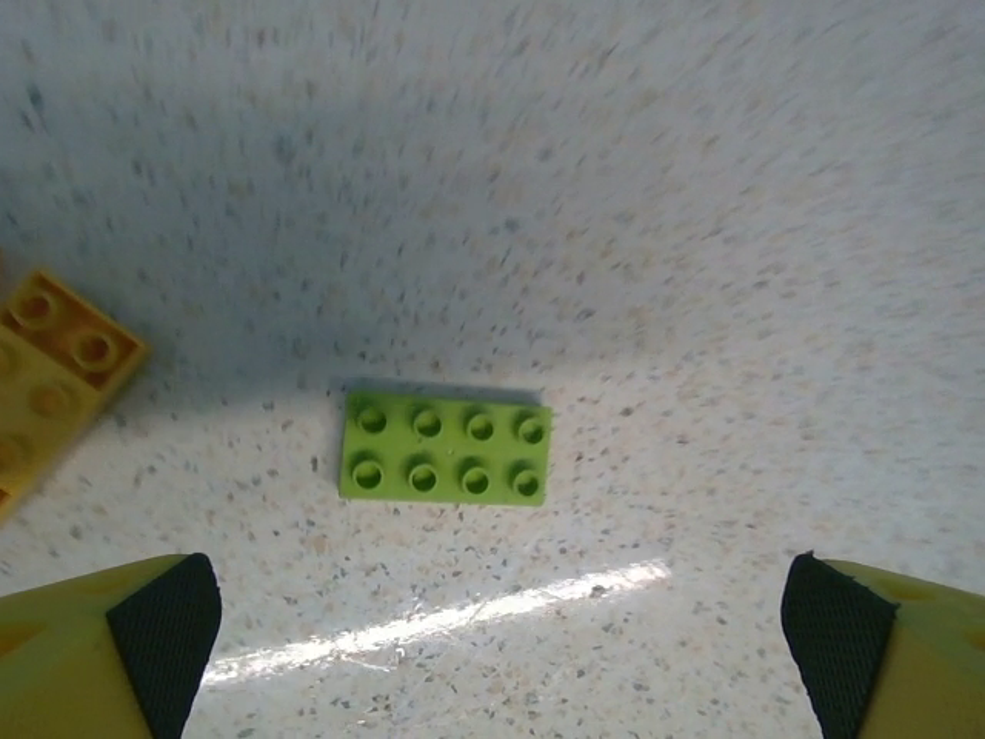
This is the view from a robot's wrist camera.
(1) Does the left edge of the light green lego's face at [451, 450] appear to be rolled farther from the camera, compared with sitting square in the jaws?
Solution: no
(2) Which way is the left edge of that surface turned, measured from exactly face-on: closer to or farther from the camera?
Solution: closer
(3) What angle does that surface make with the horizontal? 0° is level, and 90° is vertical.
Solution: 2°
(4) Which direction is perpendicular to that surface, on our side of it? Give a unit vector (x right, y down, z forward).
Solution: (0.25, -0.01, -0.97)
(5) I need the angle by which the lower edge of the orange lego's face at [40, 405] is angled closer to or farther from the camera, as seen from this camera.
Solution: 6° farther
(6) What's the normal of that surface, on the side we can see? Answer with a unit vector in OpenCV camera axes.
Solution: (0.29, 0.04, -0.96)
